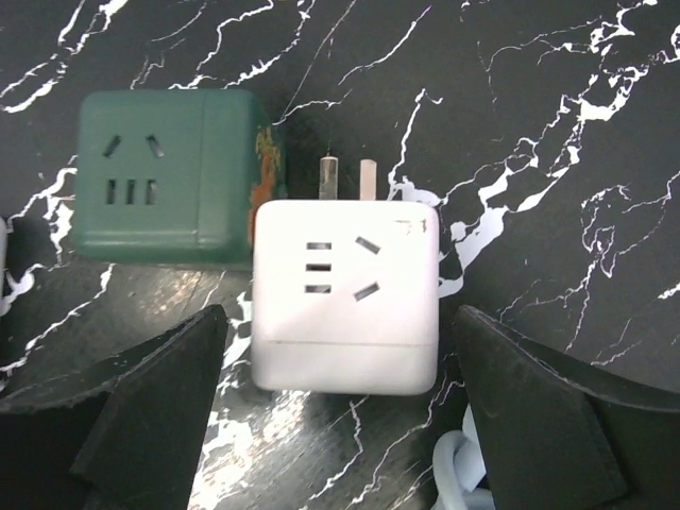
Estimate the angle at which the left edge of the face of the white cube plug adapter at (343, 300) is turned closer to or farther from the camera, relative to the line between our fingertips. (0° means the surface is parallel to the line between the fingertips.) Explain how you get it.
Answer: Normal (right, down, forward): [-0.11, -0.06, -0.99]
Line between the fingertips: [1.00, -0.01, -0.01]
Result: 5° farther from the camera
